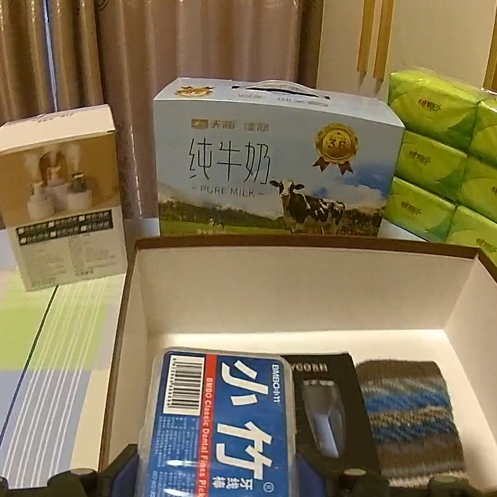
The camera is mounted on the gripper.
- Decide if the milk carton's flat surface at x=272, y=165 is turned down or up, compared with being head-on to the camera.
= down
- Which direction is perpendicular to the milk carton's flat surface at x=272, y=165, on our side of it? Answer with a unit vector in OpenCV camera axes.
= (-0.08, 0.53, -0.85)
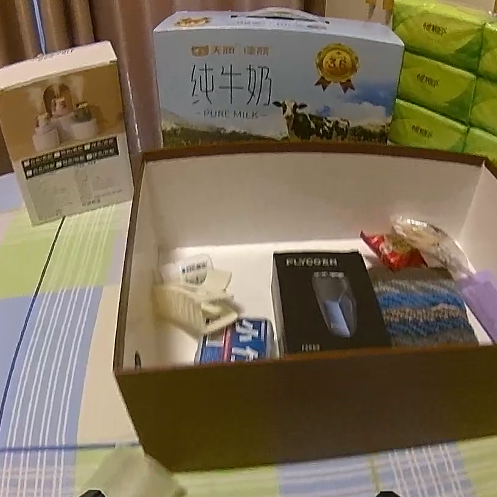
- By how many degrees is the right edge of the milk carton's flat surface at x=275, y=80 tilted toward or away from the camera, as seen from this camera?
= toward the camera by 2 deg
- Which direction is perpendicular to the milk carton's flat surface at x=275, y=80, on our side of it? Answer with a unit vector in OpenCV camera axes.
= (-0.08, 0.61, -0.79)
